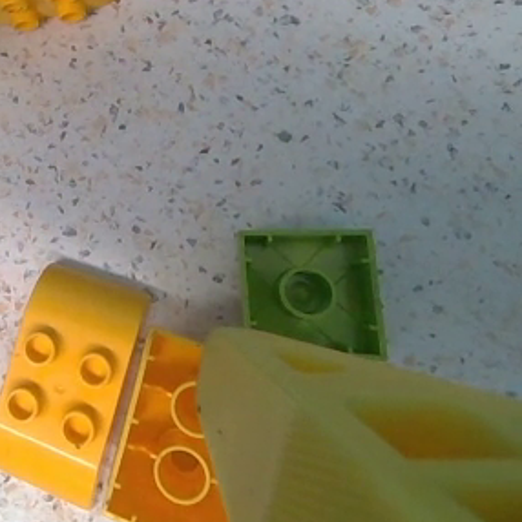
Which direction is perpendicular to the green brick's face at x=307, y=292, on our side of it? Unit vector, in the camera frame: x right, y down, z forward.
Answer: (0.08, -0.05, -1.00)
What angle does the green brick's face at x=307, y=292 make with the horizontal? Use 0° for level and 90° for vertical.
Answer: 2 degrees.
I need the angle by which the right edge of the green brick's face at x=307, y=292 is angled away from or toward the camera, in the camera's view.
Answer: 8 degrees away.
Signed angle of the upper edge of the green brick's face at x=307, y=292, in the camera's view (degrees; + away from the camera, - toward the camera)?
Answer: 1
